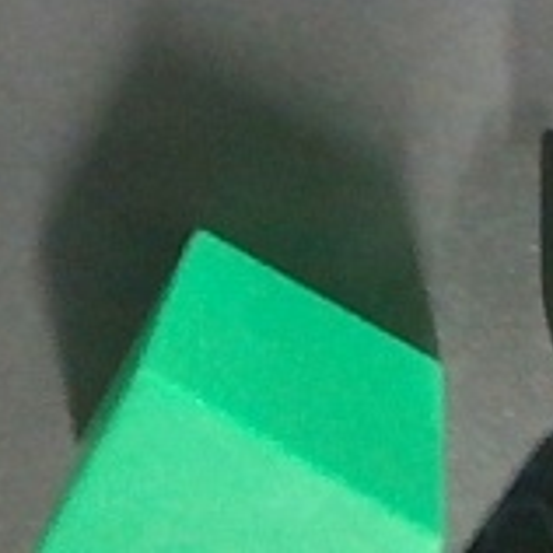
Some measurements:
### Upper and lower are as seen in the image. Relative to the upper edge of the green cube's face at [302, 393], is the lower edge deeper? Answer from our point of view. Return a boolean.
False

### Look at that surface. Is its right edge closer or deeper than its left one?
Deeper

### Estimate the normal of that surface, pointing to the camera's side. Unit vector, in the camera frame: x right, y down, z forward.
x=0.40, y=-0.85, z=-0.35

